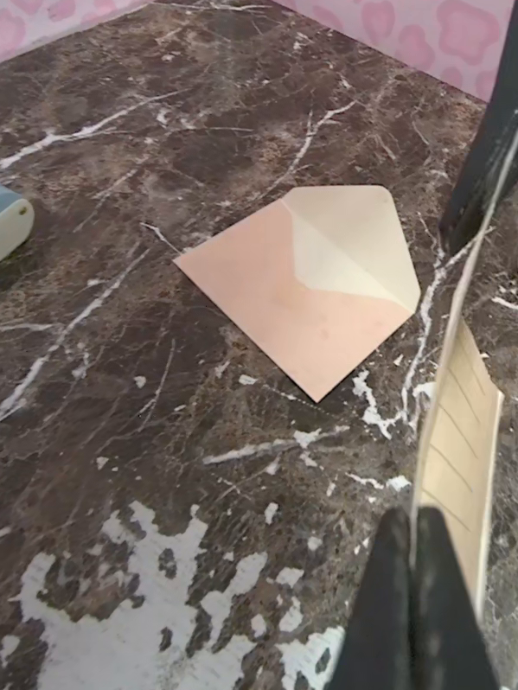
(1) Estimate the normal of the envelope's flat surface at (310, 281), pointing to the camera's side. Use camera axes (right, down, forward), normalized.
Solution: x=0.04, y=-0.58, z=-0.81
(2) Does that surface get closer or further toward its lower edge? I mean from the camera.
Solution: closer
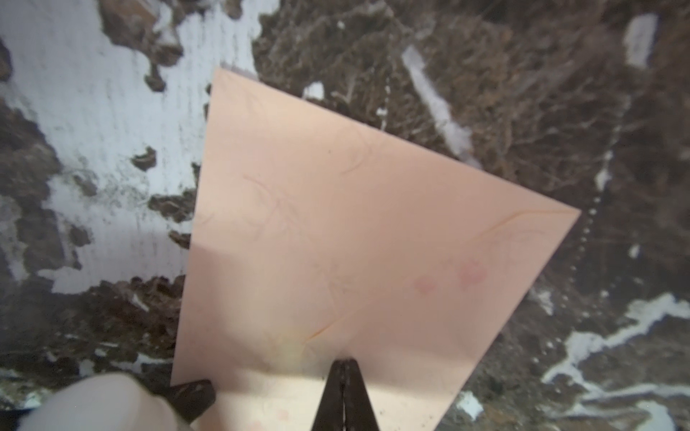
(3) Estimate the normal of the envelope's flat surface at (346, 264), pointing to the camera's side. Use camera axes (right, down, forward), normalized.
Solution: x=-0.07, y=0.29, z=-0.96
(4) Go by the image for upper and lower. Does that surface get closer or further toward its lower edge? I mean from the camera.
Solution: further
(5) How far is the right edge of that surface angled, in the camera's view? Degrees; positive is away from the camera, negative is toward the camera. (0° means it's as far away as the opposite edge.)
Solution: -4
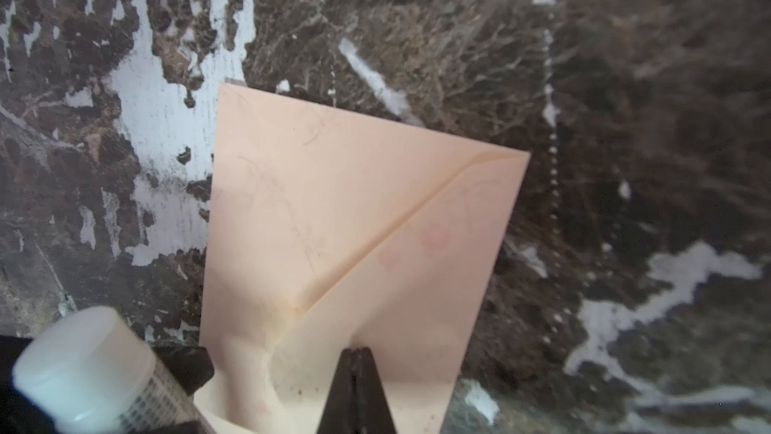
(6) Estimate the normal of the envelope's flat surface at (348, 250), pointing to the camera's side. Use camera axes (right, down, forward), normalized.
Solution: x=-0.26, y=0.25, z=-0.93
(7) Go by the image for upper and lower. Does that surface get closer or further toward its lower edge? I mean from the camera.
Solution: further
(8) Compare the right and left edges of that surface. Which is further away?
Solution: left
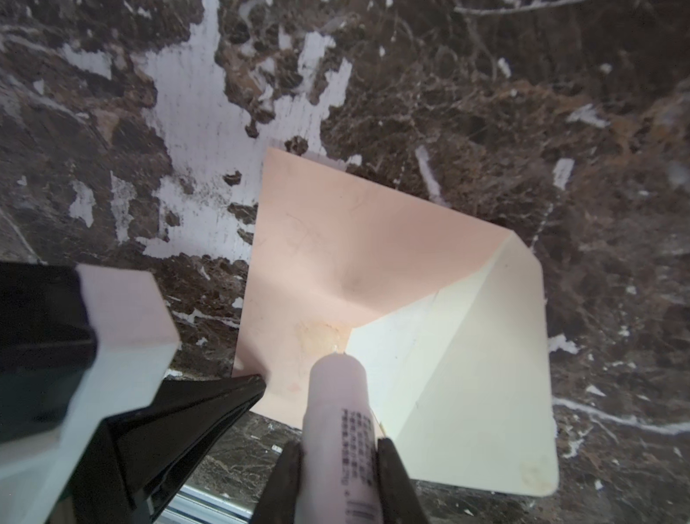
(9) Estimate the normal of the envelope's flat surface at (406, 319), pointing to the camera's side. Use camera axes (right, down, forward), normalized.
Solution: x=-0.12, y=0.39, z=-0.91
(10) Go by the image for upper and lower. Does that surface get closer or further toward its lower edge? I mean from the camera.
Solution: further
